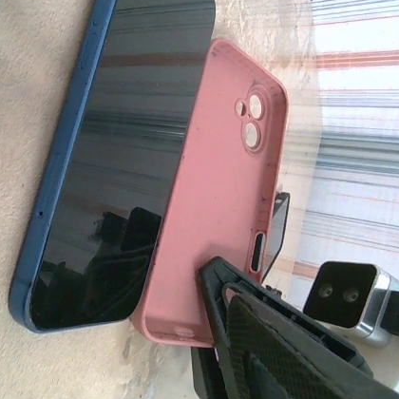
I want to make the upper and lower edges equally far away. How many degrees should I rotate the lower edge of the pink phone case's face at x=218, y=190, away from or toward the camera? turn it toward the camera by 5°
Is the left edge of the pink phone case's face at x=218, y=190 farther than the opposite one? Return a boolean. false
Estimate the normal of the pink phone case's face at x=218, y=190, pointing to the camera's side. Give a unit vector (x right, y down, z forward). x=0.79, y=0.07, z=-0.61
